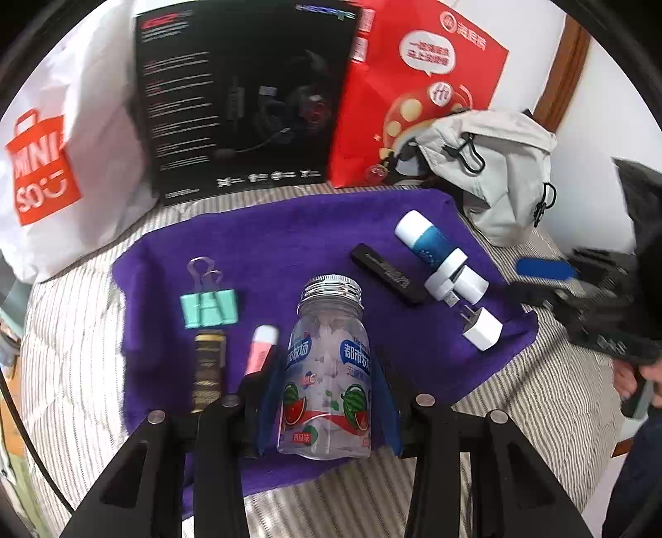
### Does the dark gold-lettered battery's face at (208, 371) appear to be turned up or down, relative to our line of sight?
Up

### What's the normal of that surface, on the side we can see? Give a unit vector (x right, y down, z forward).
x=0.18, y=-0.60, z=-0.78

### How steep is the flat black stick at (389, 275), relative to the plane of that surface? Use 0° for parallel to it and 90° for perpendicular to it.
1°

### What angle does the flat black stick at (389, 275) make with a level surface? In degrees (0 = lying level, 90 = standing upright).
2°

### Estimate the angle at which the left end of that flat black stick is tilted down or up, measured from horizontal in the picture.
Up by 38°

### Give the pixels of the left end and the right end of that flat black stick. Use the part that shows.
(353, 247) and (423, 303)

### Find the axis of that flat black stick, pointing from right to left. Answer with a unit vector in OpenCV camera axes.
x=-0.74, y=-0.60, z=0.30

